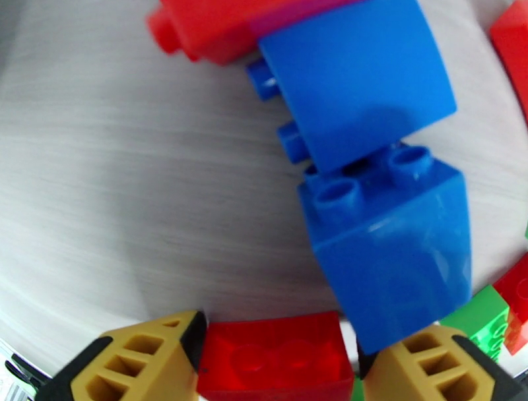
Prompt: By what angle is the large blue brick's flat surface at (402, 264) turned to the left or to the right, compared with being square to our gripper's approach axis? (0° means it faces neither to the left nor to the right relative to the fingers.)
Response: right by 3 deg

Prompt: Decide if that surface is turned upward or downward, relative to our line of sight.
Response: down

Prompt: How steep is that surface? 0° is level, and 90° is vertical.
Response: 2 deg

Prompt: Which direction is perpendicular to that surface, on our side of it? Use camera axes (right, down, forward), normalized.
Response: x=0.02, y=0.34, z=-0.94

